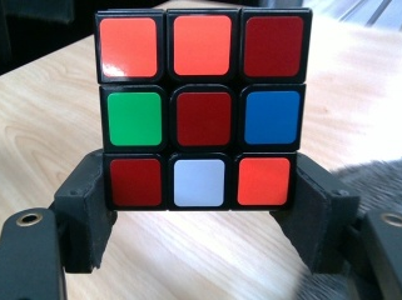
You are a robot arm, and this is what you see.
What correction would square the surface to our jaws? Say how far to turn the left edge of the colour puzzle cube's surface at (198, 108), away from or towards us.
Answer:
Turn it towards us by 3 degrees.
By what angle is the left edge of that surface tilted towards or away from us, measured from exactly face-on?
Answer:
Towards us by 3 degrees.
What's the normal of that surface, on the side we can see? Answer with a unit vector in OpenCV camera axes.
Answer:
x=0.07, y=0.23, z=-0.97
